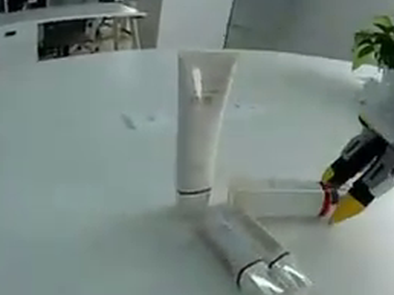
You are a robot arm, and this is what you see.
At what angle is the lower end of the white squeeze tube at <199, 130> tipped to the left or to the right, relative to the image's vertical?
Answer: to the left by 7°
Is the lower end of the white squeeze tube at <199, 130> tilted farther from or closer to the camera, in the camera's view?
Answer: farther from the camera
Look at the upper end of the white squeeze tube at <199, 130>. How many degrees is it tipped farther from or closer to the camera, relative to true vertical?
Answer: farther from the camera by 2°
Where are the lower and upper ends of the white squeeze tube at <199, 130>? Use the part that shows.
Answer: <191, 212> and <210, 50>
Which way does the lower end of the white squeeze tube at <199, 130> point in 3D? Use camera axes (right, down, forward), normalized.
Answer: (-0.09, 0.89, 0.45)
